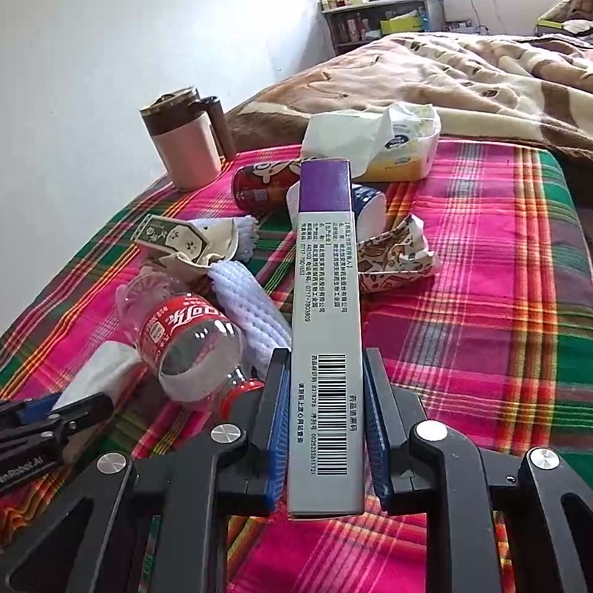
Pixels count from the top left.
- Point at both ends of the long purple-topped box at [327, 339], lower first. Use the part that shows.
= [325, 518] and [327, 158]
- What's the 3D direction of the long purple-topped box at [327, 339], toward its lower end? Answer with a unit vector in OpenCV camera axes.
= [-0.04, 0.87, -0.48]
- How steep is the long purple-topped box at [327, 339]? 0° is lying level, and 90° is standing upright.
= 16°
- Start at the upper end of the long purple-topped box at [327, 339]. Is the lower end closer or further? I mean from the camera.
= Closer
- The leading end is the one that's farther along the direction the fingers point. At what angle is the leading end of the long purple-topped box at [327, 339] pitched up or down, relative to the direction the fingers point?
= 42° up
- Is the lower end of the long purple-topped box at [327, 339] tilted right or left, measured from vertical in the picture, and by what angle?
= 0°
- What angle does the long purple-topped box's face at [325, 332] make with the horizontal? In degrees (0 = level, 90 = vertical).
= 21°
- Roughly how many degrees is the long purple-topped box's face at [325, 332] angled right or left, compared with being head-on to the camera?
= 0°
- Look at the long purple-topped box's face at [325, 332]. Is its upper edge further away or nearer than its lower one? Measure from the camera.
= Further away
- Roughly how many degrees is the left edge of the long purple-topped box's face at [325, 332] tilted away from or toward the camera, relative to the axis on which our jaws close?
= 1° away
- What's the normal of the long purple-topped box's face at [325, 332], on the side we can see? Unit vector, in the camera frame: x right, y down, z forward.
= [-0.06, -0.49, -0.87]
